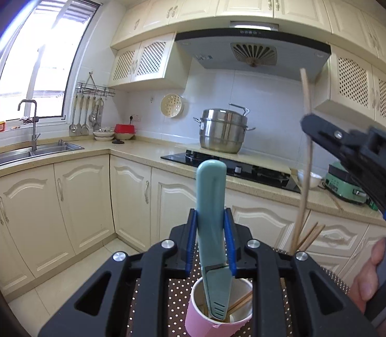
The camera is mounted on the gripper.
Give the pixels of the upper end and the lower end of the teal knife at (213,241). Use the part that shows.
(206,159) and (220,320)
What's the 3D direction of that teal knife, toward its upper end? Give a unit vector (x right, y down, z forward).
(-0.09, -0.99, -0.08)
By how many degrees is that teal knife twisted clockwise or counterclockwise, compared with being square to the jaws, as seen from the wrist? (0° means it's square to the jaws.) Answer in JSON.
{"direction": "CCW", "degrees": 5}
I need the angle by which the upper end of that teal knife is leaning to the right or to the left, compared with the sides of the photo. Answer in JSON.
{"direction": "left", "degrees": 5}
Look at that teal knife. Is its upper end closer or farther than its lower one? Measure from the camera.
closer
